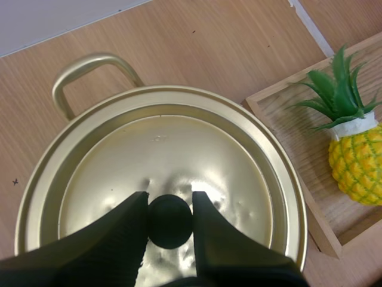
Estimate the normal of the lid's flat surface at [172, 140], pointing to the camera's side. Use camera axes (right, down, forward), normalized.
[0.07, -0.25, -0.97]
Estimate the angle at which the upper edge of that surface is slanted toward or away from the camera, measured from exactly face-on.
15 degrees away from the camera.
